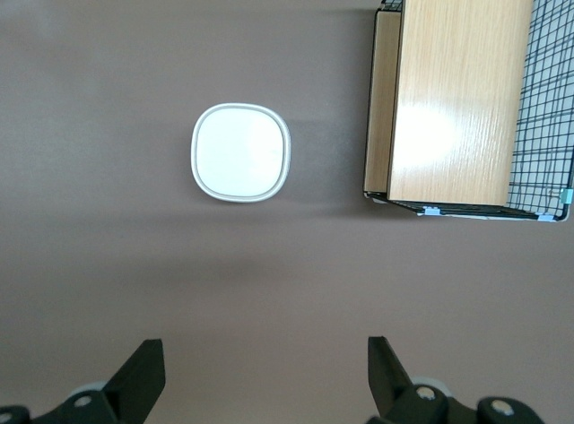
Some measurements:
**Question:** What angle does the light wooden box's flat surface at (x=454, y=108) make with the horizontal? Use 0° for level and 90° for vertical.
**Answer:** 1 degree

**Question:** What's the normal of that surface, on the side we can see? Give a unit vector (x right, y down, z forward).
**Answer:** [0.01, 0.11, -0.99]

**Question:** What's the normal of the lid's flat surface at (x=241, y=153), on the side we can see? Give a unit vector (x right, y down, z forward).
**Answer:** [0.02, 0.11, -0.99]

